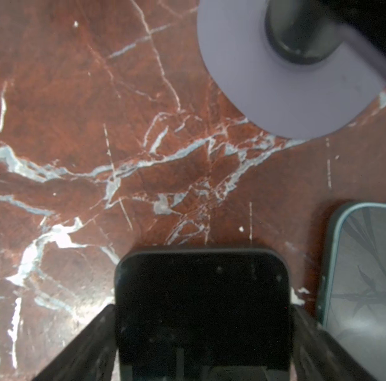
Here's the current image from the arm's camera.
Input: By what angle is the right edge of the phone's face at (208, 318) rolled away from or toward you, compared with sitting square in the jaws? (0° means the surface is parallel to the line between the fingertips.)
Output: 1 deg toward me.
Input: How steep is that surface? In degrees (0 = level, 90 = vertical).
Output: 3 deg.
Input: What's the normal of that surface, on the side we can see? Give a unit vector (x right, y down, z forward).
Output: [-0.05, 0.00, -1.00]
